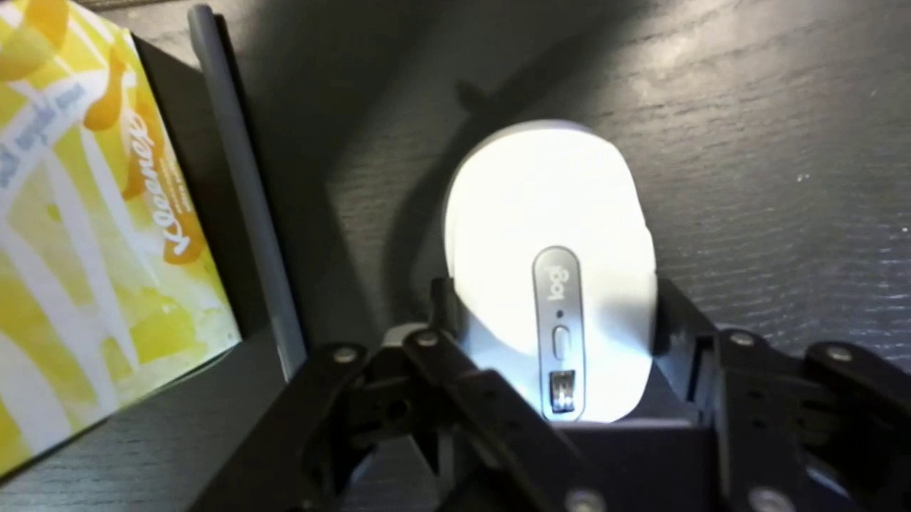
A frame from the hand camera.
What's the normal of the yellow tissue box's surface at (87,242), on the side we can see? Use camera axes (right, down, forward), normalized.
x=0.95, y=-0.30, z=-0.05
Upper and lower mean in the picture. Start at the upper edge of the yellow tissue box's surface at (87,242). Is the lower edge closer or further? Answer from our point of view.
Closer.
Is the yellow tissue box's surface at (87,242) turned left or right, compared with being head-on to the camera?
Right.
